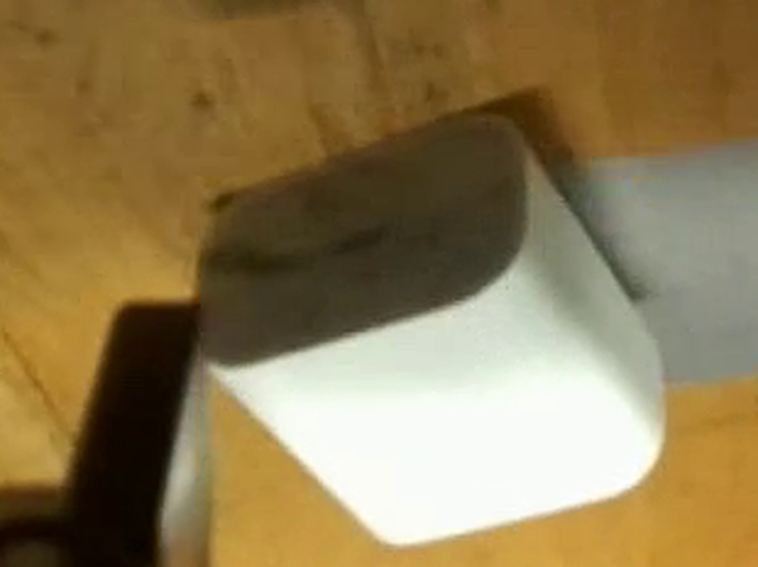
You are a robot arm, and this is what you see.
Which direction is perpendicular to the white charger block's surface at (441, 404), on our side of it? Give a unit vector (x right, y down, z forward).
[0.01, 0.76, -0.64]
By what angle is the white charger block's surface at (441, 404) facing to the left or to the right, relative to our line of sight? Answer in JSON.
{"direction": "right", "degrees": 3}
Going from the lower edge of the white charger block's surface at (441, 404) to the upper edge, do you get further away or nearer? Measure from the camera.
Nearer
